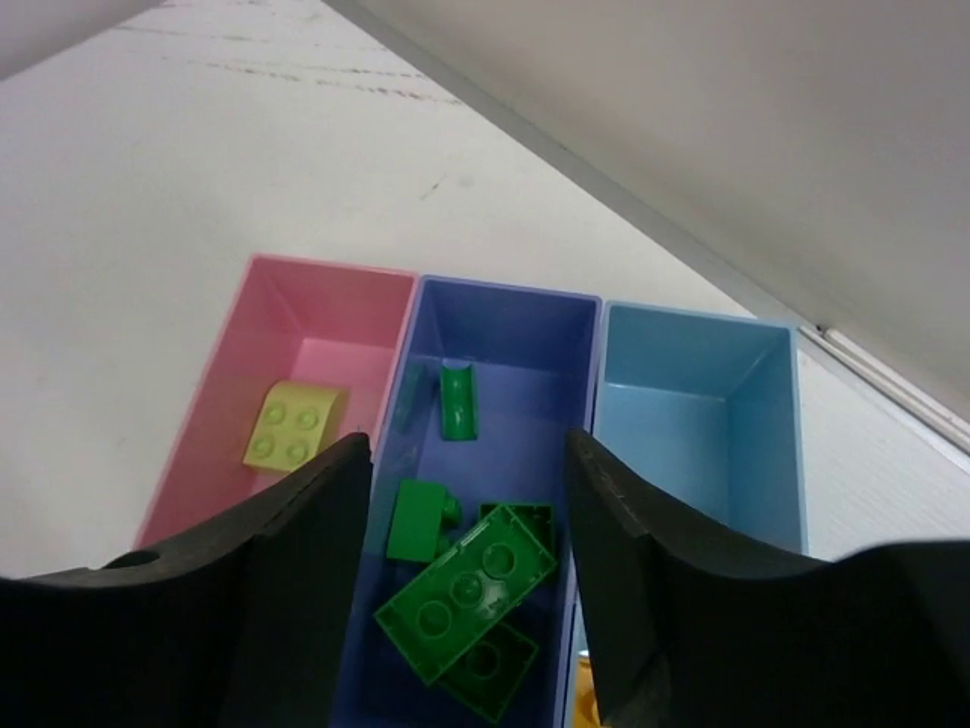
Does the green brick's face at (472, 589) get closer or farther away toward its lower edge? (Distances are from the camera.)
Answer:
Closer.
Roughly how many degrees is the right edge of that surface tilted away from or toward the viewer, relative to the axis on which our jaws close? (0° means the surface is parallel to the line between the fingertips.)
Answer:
2 degrees away.
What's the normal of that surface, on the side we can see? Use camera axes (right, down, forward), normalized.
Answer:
[0.01, -0.49, -0.87]
